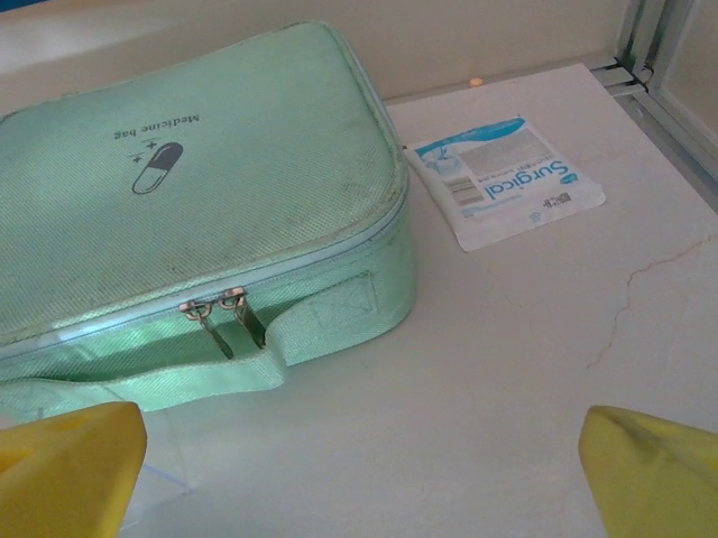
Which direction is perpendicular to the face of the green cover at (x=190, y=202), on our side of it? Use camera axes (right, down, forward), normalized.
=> (-0.20, -0.59, -0.78)
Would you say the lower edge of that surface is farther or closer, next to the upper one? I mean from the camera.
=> Closer.
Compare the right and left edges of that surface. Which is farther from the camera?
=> The left edge.
